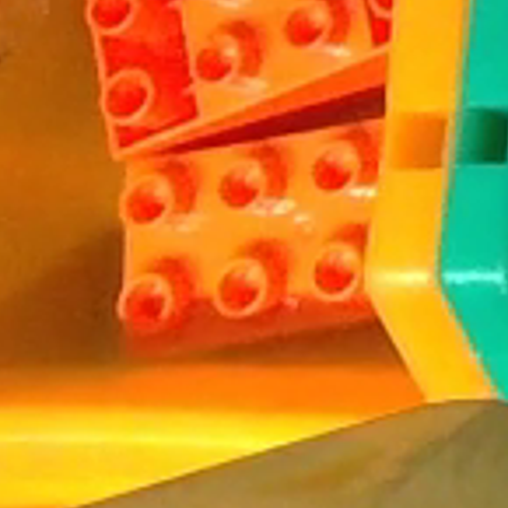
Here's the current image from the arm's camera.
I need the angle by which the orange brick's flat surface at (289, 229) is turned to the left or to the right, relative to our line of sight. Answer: left by 37°
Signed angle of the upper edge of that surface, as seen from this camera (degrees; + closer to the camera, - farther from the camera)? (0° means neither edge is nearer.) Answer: -5
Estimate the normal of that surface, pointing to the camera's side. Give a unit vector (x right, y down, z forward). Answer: (-0.62, -0.06, -0.78)
